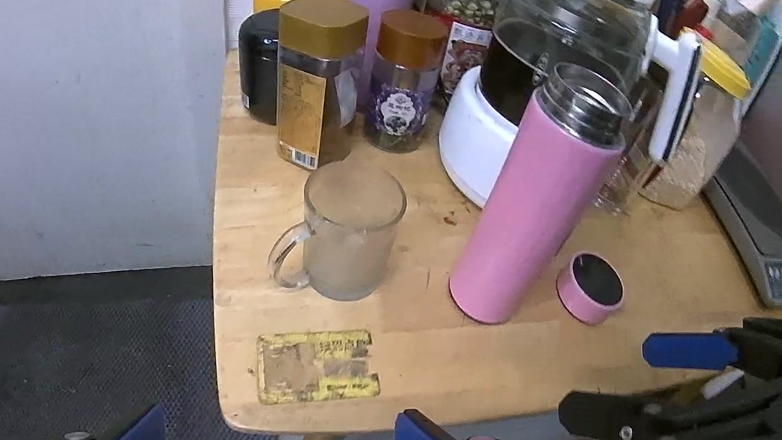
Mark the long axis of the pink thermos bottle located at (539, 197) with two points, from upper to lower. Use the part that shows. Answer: (599, 75) and (468, 316)
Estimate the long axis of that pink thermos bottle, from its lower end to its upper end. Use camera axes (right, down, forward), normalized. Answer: [0.22, -0.69, -0.69]
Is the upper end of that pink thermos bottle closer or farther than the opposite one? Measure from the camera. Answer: closer
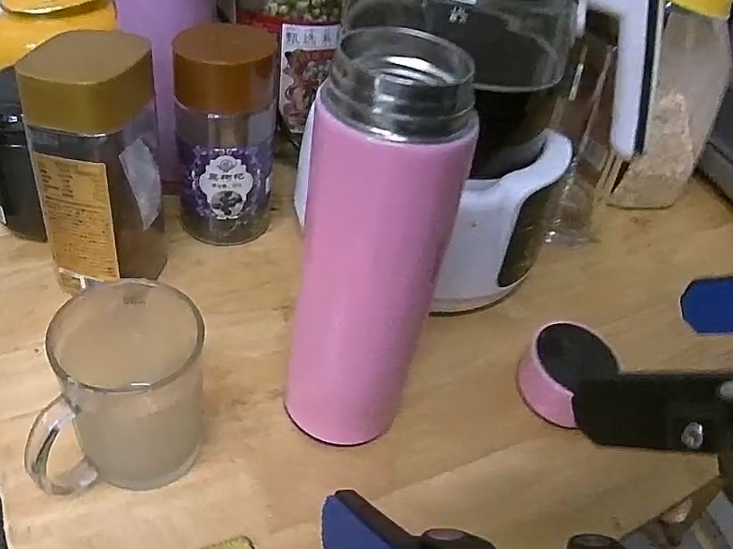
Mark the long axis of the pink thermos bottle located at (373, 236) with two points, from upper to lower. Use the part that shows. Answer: (404, 27) and (329, 444)
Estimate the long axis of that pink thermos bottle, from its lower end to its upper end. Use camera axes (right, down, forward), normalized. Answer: [0.15, -0.76, -0.63]
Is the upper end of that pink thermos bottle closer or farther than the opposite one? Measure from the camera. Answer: closer
